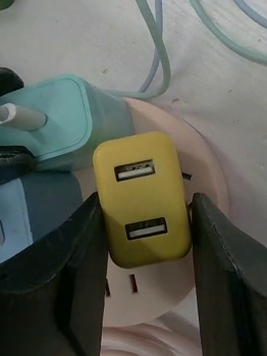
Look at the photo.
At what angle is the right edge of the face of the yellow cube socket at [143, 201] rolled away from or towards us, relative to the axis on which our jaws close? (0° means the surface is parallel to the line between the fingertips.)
3 degrees towards

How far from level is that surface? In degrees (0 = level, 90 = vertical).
24 degrees

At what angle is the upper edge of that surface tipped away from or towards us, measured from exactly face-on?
0 degrees

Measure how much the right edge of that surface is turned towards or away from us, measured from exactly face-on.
5 degrees towards

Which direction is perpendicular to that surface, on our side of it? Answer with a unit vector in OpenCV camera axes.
x=-0.11, y=-0.06, z=-0.99

